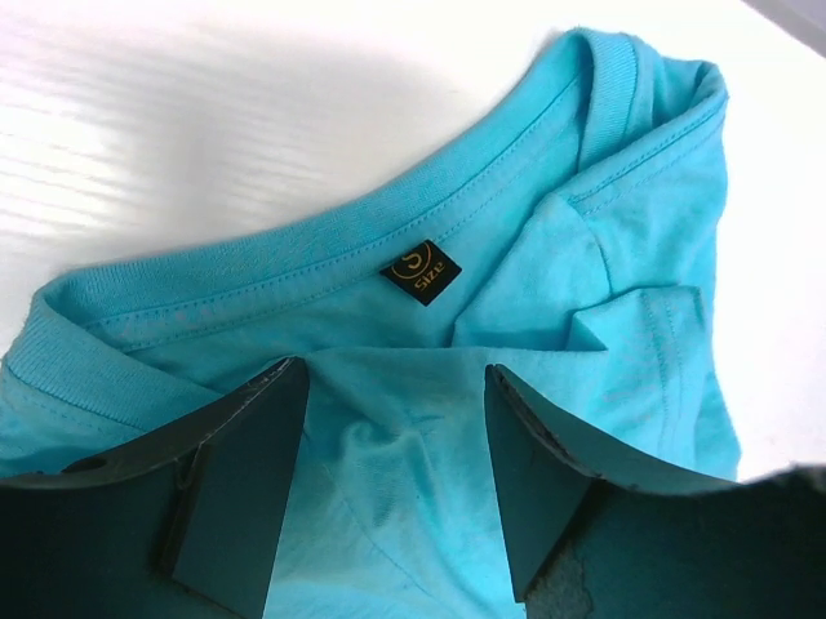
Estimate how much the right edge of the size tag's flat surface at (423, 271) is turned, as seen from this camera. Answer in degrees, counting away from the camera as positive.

18

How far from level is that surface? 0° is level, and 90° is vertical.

7°

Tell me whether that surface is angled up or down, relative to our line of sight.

down

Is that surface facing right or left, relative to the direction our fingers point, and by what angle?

right by 20°

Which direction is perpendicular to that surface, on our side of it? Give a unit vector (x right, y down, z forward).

(0.29, 0.28, -0.92)

